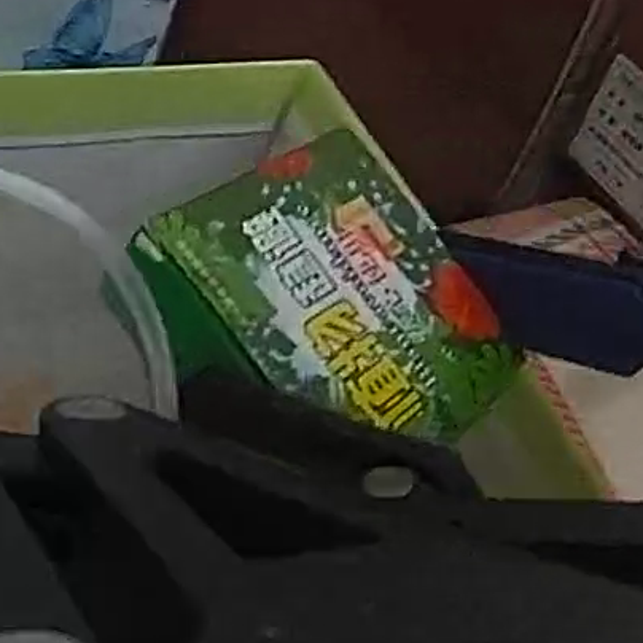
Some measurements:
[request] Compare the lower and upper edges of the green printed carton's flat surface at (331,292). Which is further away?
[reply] upper
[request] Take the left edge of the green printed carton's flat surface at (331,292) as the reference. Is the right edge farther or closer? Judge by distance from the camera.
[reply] farther
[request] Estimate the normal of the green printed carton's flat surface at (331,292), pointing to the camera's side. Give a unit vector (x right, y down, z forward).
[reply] [0.51, -0.44, -0.74]
